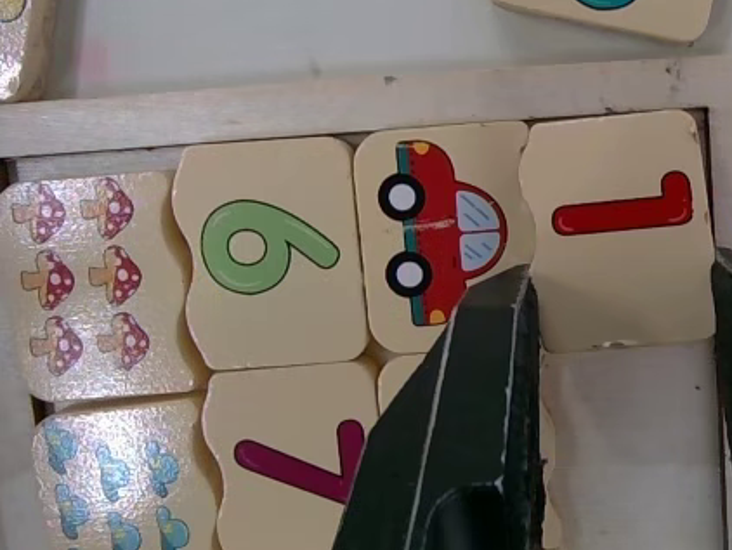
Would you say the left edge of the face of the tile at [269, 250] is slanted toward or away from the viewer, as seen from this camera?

Away from the viewer.

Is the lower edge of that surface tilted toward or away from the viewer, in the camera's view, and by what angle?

Away from the viewer by 8 deg.

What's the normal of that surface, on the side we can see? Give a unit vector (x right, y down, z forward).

(-0.24, 0.16, -0.96)

